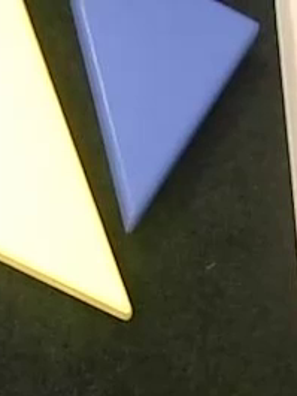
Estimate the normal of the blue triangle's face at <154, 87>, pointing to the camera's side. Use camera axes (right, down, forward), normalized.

x=0.08, y=-0.35, z=-0.93

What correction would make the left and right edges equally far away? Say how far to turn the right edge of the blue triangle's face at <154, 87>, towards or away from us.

Turn it 5° towards us.

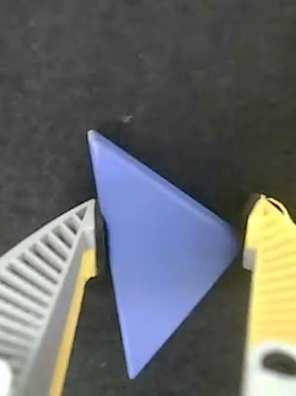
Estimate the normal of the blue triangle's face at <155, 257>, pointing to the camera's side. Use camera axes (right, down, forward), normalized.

x=-0.02, y=0.39, z=-0.92

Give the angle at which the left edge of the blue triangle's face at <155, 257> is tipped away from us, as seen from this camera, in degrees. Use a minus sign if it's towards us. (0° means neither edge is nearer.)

0

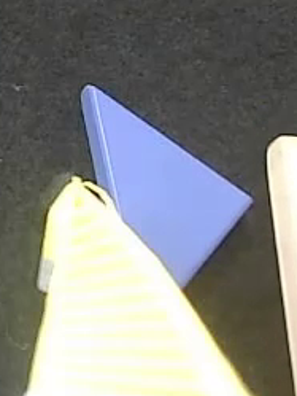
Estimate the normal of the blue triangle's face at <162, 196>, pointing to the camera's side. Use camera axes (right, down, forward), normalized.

x=0.32, y=-0.41, z=-0.86

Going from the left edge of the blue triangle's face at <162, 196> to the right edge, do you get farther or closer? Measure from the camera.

Farther.

